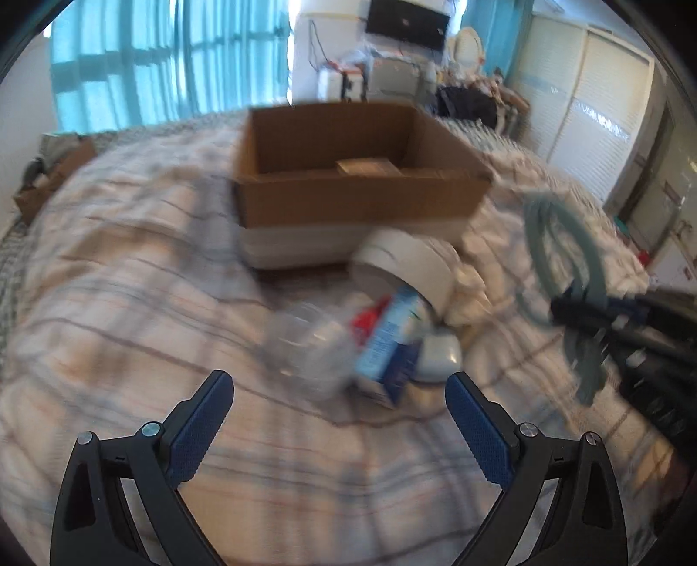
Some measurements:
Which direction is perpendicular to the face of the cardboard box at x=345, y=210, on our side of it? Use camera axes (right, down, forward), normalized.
x=0.24, y=0.77, z=-0.59
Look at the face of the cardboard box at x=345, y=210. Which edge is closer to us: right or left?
left
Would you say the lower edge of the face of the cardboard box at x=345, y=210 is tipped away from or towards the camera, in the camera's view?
away
